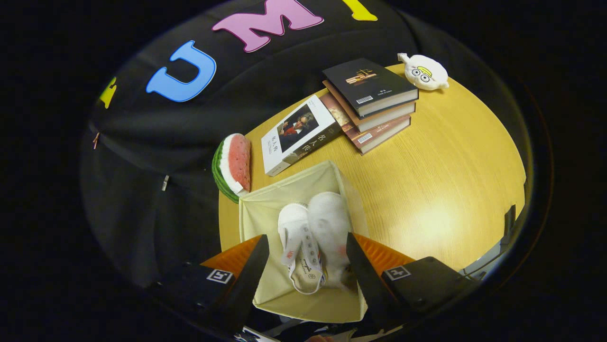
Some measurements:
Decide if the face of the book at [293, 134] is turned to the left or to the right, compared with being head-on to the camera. Left
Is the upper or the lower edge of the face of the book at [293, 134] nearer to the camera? Lower
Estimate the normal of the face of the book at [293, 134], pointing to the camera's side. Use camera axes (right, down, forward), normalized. (-0.62, -0.27, -0.74)
